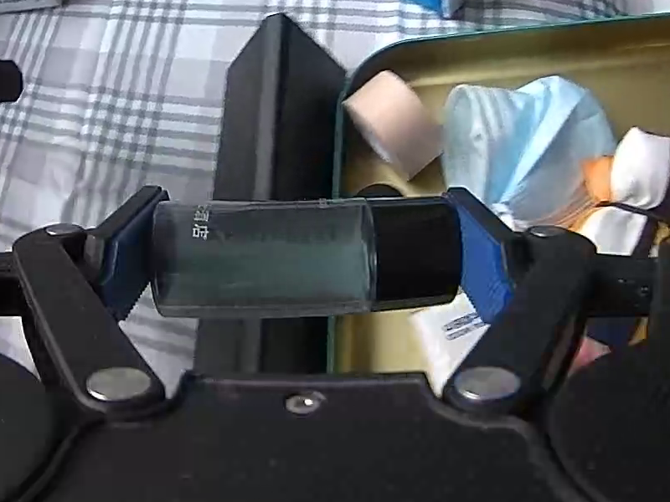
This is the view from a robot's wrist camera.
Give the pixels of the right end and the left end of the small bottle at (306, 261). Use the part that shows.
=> (461, 252) and (151, 261)
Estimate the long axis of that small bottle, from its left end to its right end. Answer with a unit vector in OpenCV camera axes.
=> x=1.00, y=-0.03, z=0.06
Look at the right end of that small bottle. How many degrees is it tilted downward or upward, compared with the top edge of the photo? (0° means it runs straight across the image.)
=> 2 deg upward.
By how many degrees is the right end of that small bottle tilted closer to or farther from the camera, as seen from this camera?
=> 1 deg farther from the camera.
